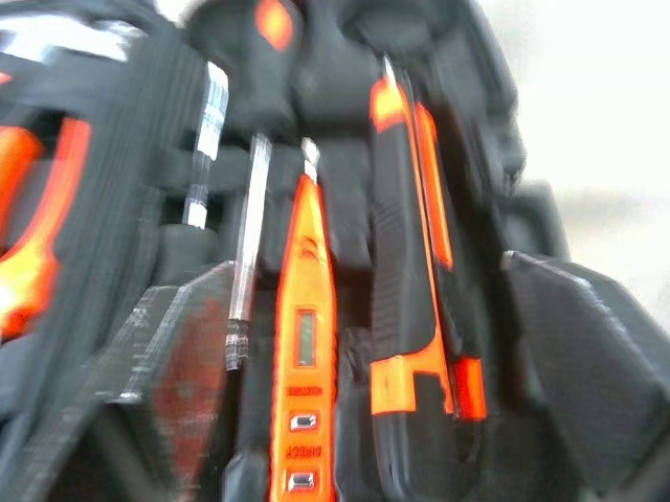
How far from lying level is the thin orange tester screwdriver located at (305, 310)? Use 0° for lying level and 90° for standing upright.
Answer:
1 degree
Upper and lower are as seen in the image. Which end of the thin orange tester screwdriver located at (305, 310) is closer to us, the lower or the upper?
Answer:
lower
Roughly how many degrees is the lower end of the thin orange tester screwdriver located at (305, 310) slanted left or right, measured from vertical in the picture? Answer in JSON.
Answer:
{"direction": "left", "degrees": 1}
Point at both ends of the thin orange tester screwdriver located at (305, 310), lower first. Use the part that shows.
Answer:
(301, 501) and (310, 139)
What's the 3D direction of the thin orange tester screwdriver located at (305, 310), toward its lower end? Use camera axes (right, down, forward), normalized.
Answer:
[0.01, 0.87, -0.50]
